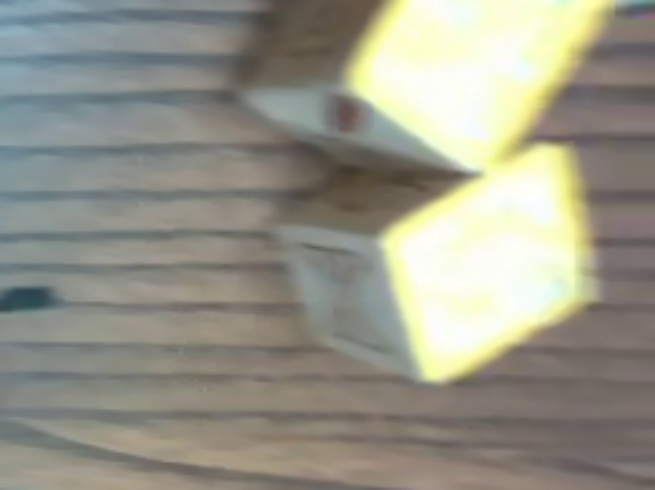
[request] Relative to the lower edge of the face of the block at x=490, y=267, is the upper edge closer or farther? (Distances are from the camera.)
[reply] closer
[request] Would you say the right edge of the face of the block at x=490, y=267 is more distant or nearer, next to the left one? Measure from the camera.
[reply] more distant
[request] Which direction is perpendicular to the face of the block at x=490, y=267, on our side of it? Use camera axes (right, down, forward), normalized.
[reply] x=0.59, y=0.14, z=-0.80
